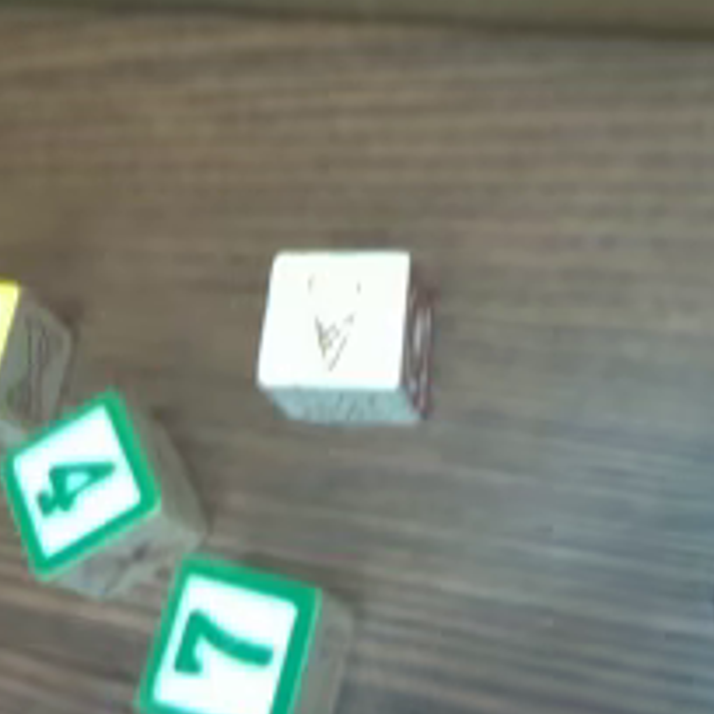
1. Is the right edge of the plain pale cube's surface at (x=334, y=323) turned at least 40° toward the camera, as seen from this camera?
no
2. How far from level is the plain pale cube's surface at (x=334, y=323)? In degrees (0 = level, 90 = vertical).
0°
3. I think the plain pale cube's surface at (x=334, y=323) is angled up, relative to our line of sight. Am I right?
yes
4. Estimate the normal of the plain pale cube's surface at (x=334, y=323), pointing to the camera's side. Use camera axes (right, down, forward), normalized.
x=-0.23, y=-0.34, z=-0.91
